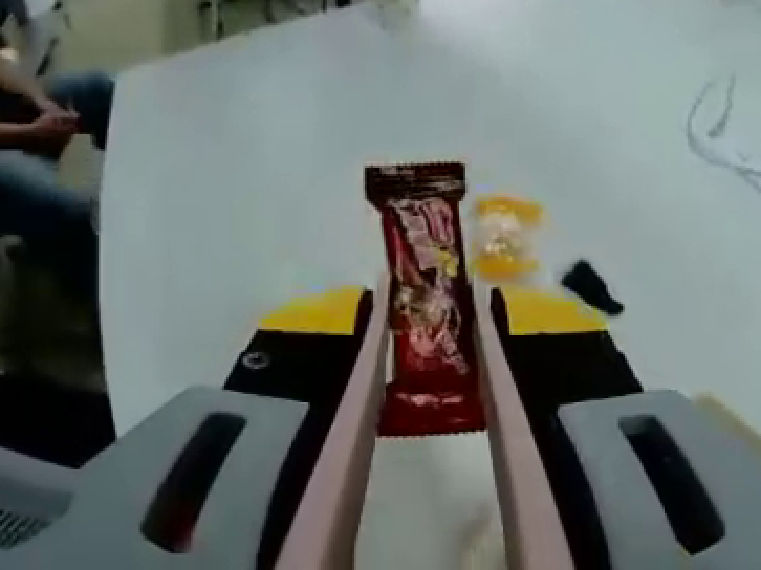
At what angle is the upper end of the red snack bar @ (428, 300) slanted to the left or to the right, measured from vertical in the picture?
6° left
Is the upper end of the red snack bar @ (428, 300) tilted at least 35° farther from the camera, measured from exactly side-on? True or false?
false
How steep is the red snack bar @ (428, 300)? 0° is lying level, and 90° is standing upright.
12°
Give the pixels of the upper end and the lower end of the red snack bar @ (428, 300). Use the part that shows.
(415, 163) and (443, 434)
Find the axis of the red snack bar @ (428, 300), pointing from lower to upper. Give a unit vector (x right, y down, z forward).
[-0.04, -0.95, 0.30]
